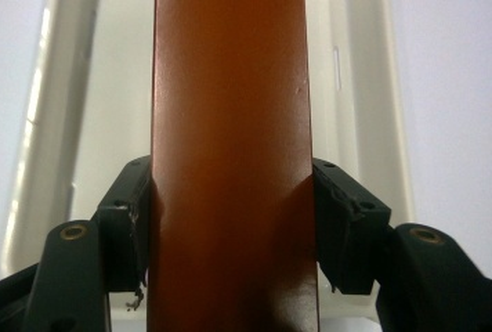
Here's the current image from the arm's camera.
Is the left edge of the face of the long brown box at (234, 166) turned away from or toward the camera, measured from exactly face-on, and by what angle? Toward by 7°
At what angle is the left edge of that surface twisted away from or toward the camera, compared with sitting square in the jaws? 0°
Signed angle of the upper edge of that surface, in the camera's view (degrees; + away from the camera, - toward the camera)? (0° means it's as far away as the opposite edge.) 6
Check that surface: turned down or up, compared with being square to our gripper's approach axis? Up
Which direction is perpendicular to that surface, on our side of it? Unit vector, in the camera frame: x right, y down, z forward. x=0.17, y=-0.11, z=-0.98
